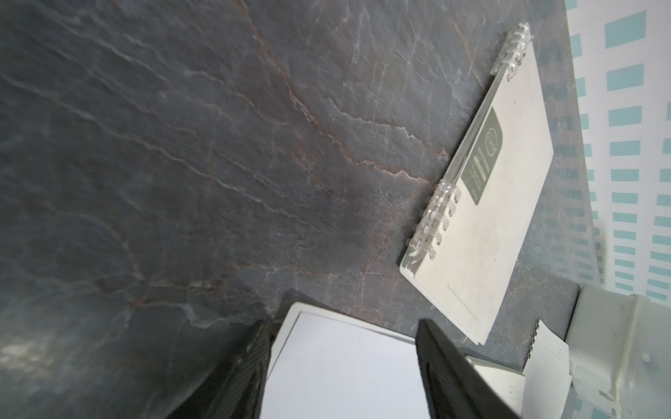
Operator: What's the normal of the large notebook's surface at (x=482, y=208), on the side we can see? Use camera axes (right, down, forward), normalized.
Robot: x=0.60, y=0.14, z=-0.79
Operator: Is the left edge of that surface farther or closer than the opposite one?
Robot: Closer
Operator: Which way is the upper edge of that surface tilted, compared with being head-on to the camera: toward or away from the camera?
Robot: Toward
